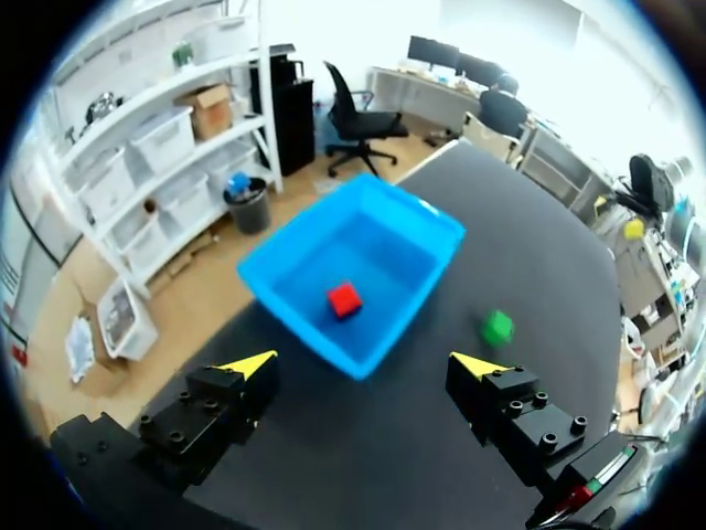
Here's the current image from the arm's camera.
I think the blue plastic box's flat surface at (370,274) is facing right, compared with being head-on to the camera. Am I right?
Yes.
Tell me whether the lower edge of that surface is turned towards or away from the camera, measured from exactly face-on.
Towards the camera.
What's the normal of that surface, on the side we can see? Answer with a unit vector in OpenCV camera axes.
x=0.09, y=-0.55, z=-0.83
